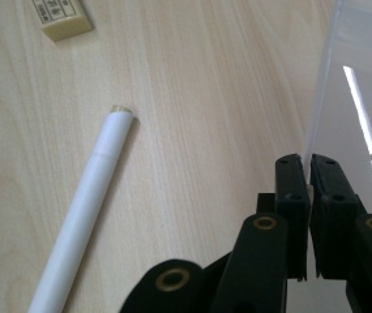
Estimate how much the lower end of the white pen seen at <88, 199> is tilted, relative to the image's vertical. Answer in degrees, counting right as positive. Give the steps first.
Ends: lower <43, 312>; upper <124, 107>
Result: -22
